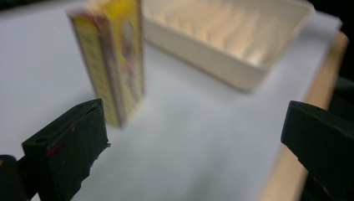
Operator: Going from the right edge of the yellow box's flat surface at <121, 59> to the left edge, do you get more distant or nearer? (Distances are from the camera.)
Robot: nearer
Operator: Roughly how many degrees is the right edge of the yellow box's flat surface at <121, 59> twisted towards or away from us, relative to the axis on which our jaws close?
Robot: away from us by 64°
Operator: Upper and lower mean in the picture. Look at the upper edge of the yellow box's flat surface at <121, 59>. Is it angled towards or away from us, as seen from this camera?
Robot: towards us
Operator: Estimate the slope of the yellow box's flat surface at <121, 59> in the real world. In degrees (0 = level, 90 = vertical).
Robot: 89°
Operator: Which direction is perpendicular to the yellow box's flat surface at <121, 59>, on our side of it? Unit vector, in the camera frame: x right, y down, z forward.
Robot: (0.90, 0.38, -0.20)
